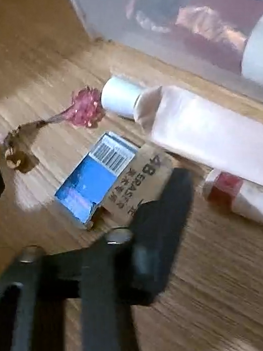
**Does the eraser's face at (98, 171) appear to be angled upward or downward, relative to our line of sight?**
Up.

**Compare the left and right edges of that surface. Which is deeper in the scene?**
Left.

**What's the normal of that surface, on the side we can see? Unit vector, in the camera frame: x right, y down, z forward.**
x=-0.44, y=-0.44, z=-0.78

